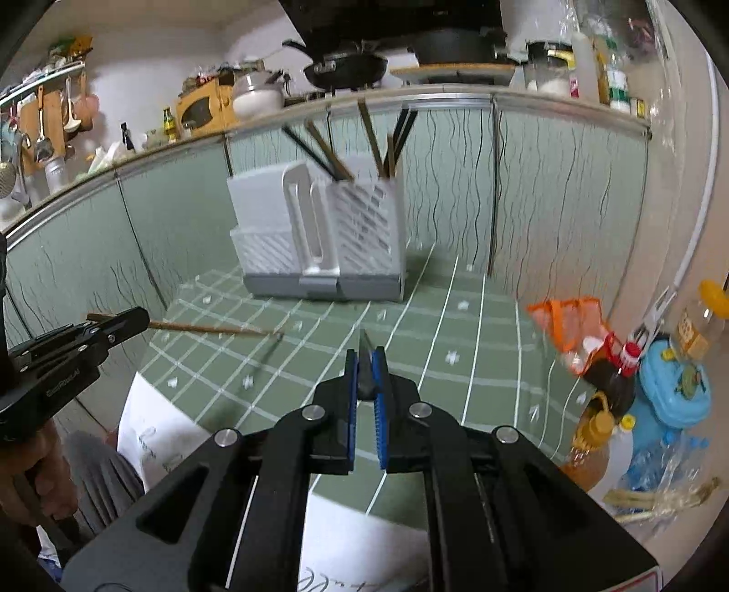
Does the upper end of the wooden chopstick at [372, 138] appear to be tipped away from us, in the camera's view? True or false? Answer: False
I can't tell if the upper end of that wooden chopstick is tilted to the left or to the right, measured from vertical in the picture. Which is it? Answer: To the left
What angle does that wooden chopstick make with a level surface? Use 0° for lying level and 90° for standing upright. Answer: 59 degrees
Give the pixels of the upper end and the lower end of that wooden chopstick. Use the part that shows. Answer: [360, 99] and [382, 178]
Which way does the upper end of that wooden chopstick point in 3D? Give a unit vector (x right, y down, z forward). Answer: (-0.23, -0.41, -0.88)
